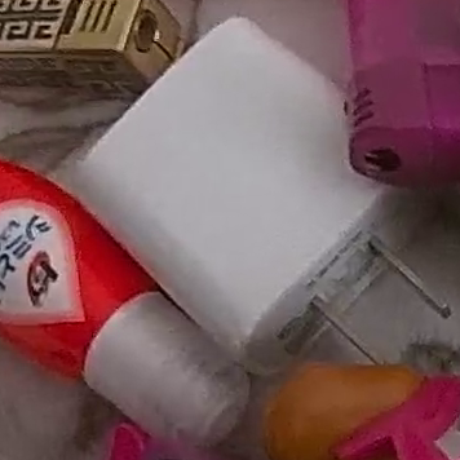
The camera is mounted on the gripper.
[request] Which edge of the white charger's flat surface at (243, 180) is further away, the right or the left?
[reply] The left edge
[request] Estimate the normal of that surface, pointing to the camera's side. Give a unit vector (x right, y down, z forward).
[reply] (-0.33, -0.30, -0.90)
